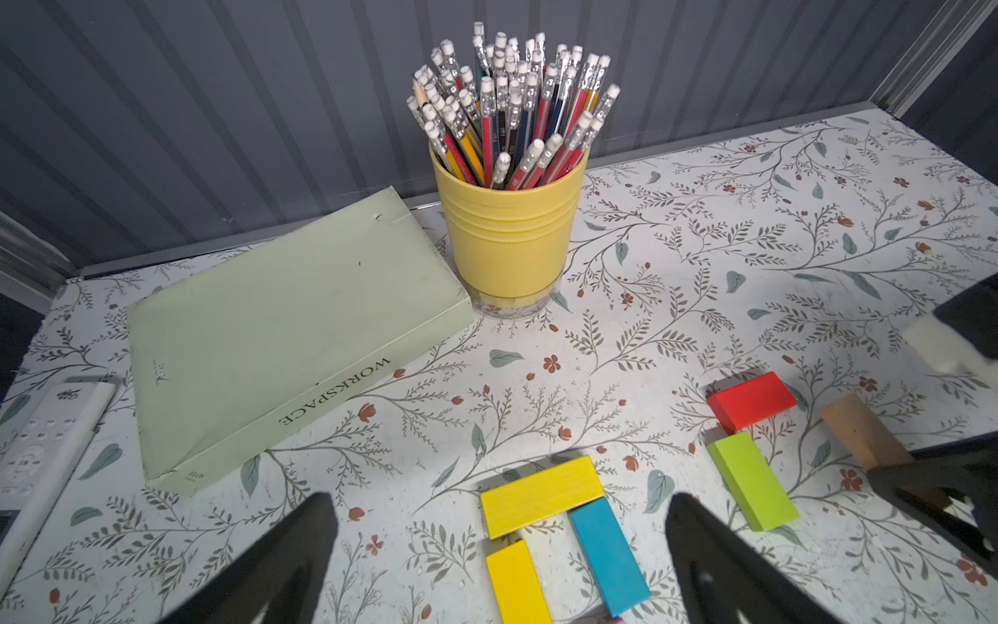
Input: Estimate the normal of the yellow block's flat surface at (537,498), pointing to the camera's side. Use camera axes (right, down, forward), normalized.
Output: [-0.03, -0.52, -0.85]
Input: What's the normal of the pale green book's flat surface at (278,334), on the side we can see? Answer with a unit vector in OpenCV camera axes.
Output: [-0.01, -0.52, -0.85]
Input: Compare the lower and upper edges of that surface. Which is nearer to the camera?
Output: Lower
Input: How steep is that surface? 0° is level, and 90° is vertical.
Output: 2 degrees
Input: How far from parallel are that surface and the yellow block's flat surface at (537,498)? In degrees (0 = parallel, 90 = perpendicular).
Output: 1 degree
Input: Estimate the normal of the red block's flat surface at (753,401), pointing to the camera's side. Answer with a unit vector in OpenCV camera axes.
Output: [-0.03, -0.52, -0.85]
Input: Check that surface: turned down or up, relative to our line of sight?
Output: Up
